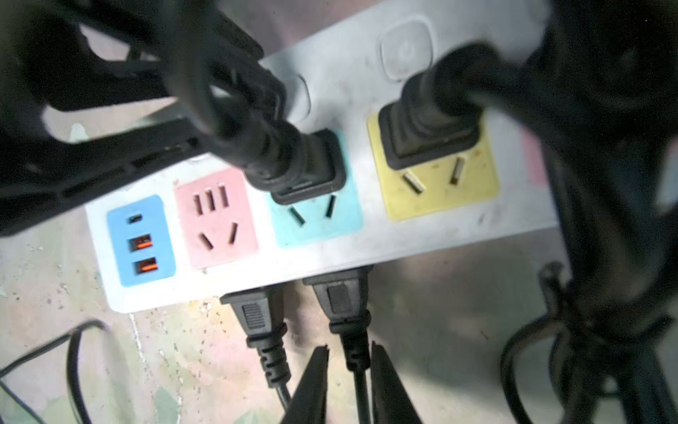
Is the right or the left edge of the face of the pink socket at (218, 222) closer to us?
Right.
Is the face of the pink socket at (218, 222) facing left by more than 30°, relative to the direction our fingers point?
No.
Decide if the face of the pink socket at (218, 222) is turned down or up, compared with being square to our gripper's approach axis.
Up.
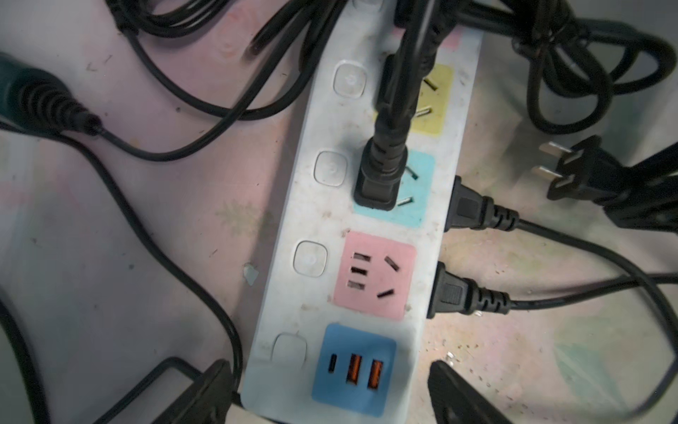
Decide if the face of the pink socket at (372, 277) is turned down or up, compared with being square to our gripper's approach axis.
Up.
